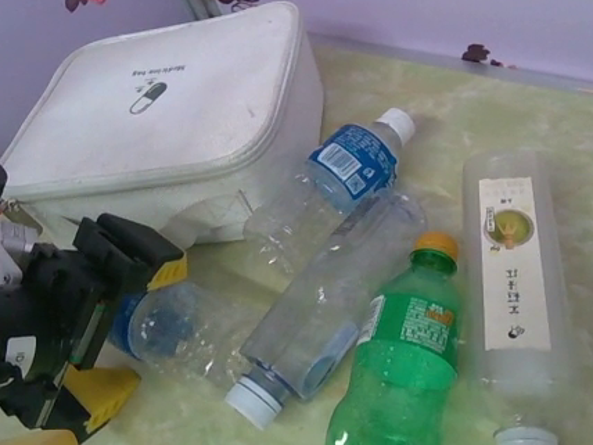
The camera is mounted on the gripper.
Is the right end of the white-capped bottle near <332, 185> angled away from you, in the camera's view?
Yes

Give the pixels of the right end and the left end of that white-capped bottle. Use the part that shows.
<407, 114> and <259, 255>

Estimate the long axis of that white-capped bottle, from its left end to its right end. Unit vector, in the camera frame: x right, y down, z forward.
x=0.69, y=-0.66, z=0.29

